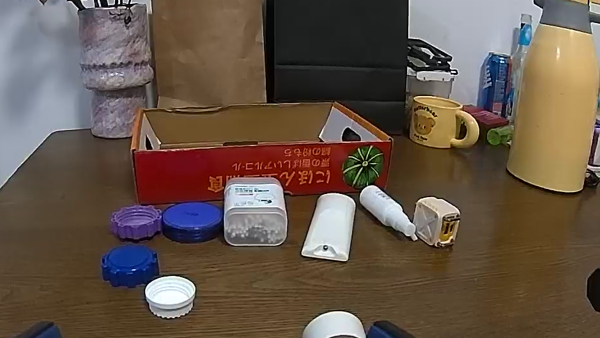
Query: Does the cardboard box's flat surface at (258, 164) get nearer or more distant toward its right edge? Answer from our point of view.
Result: more distant
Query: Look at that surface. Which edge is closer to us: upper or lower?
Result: upper
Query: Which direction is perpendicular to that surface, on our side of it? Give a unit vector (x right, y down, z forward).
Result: x=0.27, y=0.39, z=-0.88
